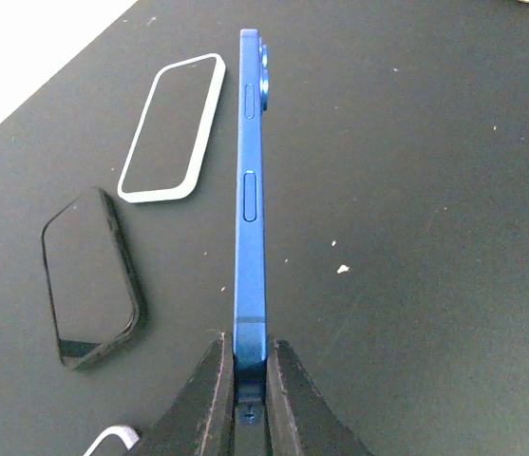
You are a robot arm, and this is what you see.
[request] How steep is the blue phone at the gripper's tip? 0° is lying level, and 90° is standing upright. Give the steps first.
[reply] Ends: upper x=254, y=29; lower x=247, y=423
Axis, lower to upper (right, down, forward): x=0.00, y=-0.85, z=0.52
Up: x=-0.37, y=-0.42, z=-0.83
Result: 4°
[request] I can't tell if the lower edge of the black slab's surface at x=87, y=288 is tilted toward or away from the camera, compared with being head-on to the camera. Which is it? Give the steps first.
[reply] Normal (right, down, forward): x=-0.38, y=-0.40, z=-0.83
Result: Toward
